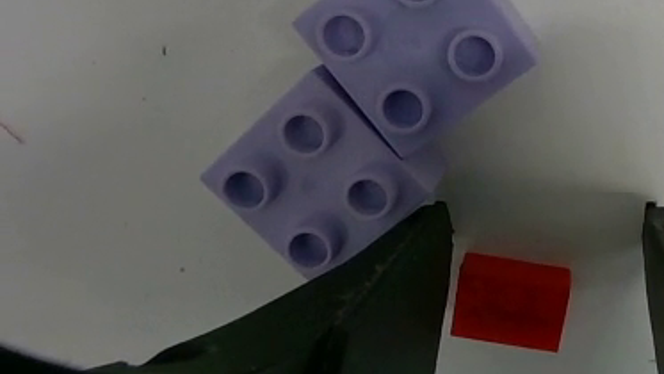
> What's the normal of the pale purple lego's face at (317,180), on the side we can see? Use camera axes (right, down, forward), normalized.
(-0.27, 0.37, -0.89)
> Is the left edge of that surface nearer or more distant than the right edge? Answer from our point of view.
More distant
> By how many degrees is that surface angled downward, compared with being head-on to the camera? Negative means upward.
22
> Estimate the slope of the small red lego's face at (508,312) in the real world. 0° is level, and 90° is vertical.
7°
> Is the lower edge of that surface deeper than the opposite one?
Yes
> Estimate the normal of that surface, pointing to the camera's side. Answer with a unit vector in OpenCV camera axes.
(-0.28, 0.22, -0.93)
